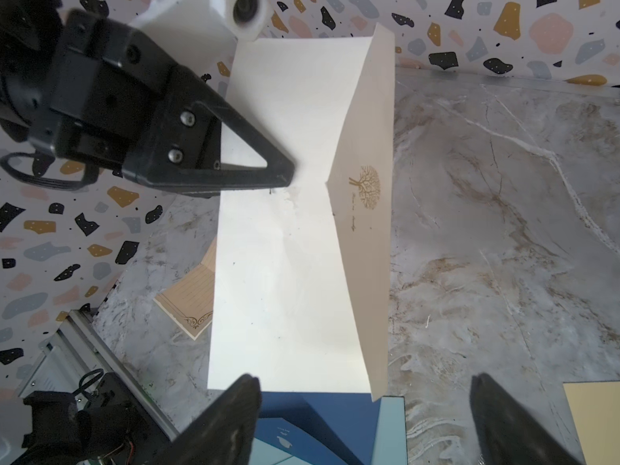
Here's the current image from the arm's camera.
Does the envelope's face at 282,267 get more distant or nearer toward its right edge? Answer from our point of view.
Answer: nearer
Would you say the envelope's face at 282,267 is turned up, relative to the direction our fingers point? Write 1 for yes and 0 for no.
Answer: 1
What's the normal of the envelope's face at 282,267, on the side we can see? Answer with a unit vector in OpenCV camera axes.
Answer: (-0.34, -0.01, -0.94)
